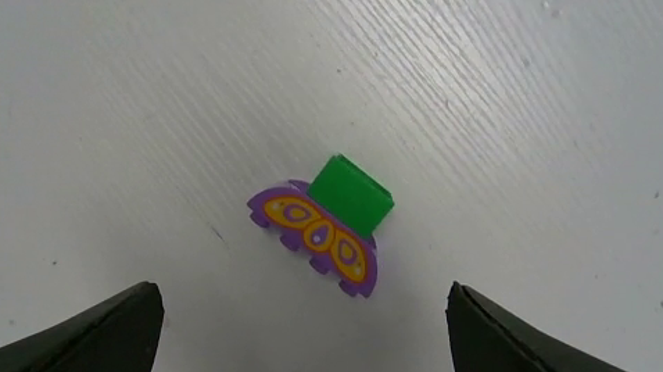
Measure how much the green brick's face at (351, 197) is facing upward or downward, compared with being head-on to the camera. 6° down
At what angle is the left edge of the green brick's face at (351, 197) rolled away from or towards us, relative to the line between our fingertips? 5° away
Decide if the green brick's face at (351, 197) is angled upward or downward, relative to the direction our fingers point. Up
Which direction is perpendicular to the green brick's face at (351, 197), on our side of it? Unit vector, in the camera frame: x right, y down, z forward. x=-0.08, y=0.08, z=-0.99
